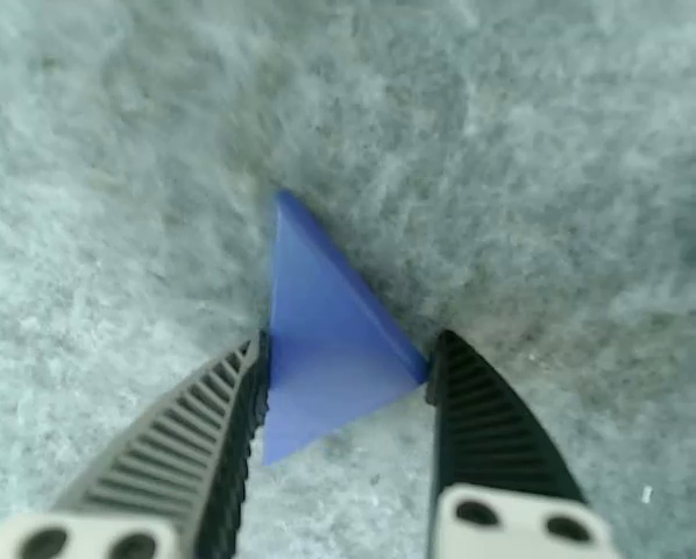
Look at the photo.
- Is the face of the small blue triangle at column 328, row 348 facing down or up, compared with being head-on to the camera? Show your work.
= Normal (right, down, forward): x=-0.09, y=0.40, z=-0.91
Result: down
